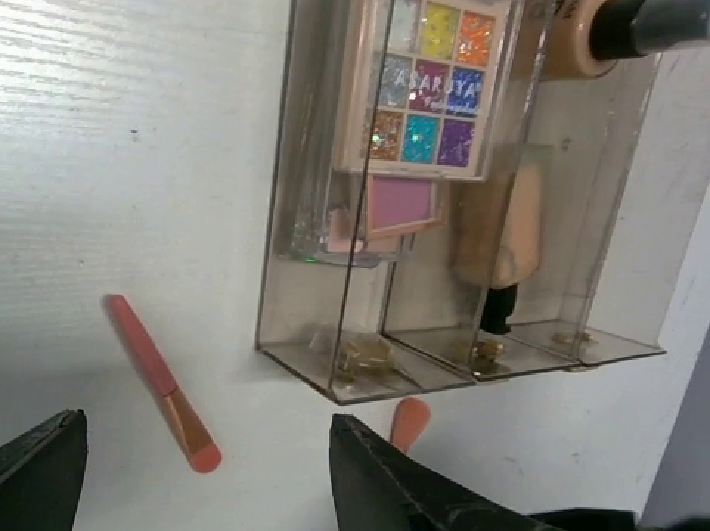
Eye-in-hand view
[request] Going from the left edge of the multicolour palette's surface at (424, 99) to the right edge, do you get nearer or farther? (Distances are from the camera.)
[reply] Farther
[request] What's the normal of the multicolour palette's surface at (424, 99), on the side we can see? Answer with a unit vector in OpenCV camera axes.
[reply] (0.60, 0.23, -0.77)
